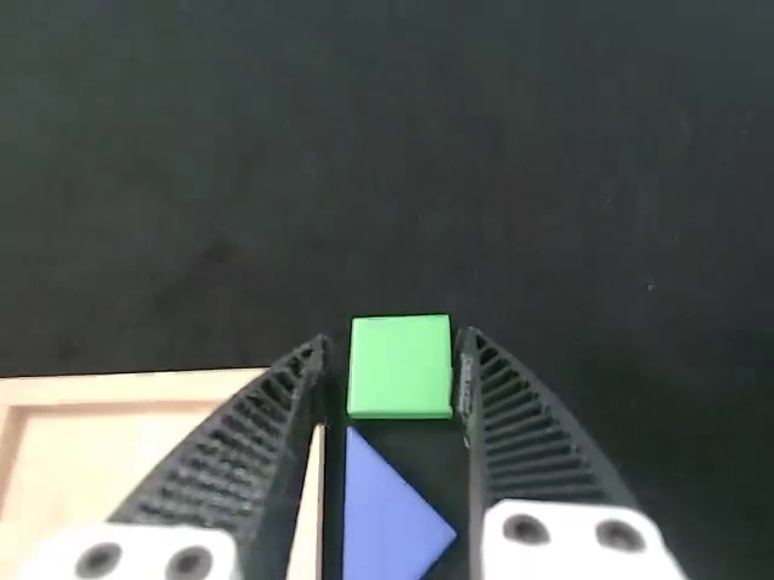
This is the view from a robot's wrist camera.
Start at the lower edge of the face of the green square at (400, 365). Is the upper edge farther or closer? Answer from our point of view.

Farther

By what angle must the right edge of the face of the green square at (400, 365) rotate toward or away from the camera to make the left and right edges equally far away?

Turn it away from the camera by 5 deg

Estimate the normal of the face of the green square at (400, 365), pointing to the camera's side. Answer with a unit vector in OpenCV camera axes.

x=-0.10, y=-0.37, z=-0.92

